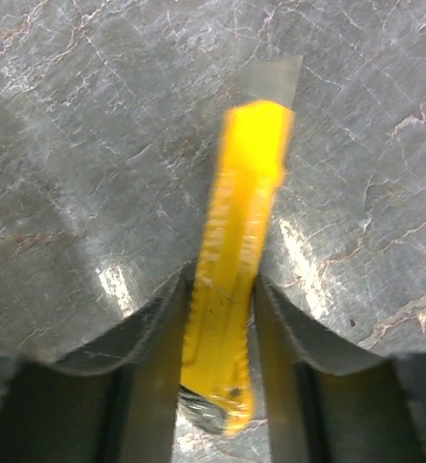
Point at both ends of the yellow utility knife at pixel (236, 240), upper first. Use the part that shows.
(269, 52) and (202, 430)

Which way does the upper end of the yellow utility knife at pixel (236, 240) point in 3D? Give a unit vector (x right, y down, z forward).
[0.17, -0.98, -0.02]

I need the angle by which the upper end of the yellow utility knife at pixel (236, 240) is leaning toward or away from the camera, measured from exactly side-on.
2° toward.

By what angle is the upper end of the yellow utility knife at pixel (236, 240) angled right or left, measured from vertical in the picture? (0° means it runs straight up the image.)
10° right.

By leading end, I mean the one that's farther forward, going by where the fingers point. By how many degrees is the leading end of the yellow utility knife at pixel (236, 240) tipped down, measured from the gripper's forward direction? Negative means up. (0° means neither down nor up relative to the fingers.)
-41

